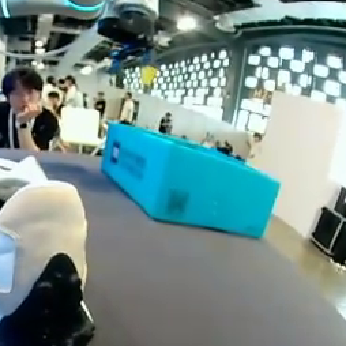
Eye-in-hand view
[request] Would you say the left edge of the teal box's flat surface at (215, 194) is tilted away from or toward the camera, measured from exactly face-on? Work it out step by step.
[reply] Normal (right, down, forward): x=0.46, y=0.27, z=-0.85
Result: toward
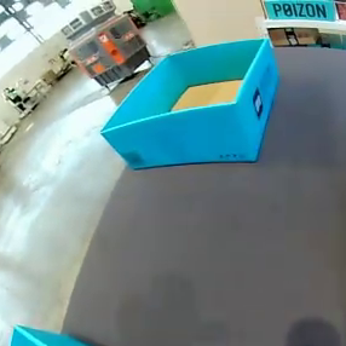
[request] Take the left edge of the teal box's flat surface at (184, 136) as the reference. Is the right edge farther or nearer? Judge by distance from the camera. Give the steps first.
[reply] Normal (right, down, forward): x=-0.30, y=0.78, z=-0.55
Result: nearer
